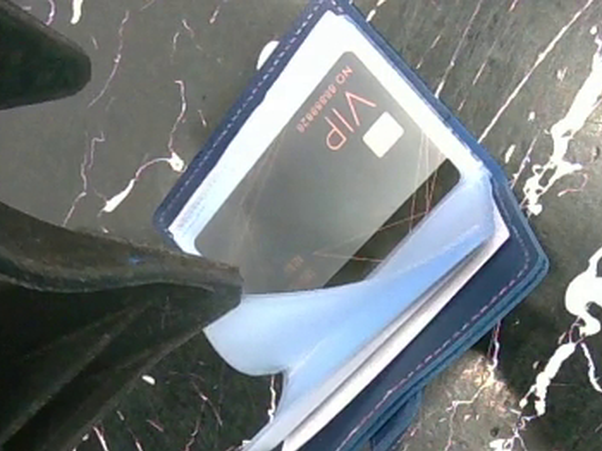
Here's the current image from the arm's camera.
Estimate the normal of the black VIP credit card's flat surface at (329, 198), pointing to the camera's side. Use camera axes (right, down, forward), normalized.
x=-0.42, y=0.01, z=-0.91
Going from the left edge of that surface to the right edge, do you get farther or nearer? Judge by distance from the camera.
nearer
